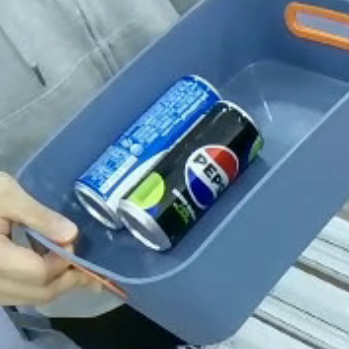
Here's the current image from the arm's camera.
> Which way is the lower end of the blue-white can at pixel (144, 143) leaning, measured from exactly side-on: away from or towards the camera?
towards
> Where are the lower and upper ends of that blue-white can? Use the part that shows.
(84, 208) and (207, 81)
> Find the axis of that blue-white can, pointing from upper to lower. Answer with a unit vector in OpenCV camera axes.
[-0.64, 0.70, -0.31]
